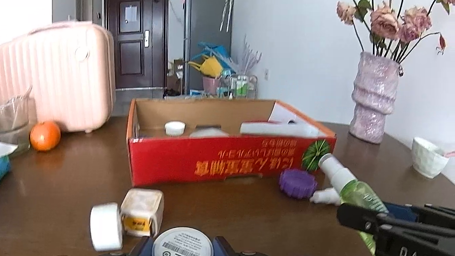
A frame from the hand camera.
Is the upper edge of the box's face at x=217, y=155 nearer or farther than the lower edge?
nearer

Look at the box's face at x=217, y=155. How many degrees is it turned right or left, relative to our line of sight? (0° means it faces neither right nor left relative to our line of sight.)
18° right

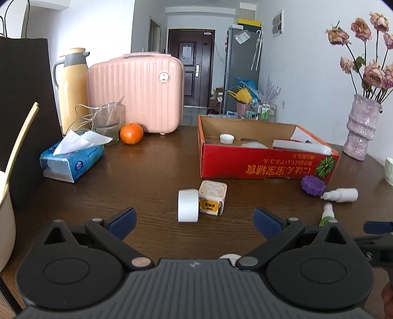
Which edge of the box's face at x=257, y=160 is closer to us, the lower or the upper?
upper

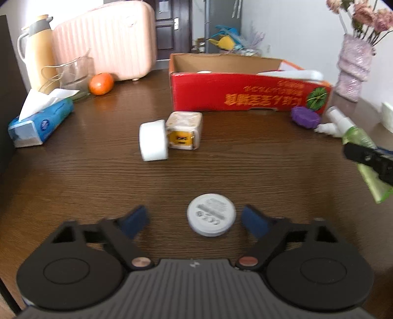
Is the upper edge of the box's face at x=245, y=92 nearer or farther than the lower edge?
nearer

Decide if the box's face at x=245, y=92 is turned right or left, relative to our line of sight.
right

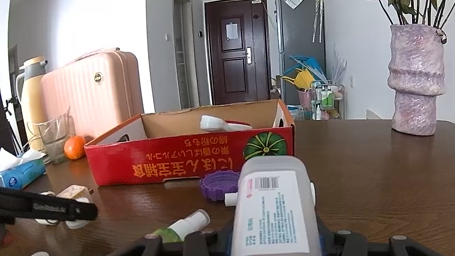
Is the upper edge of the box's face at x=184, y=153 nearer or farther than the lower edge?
nearer

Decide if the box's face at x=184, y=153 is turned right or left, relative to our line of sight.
left

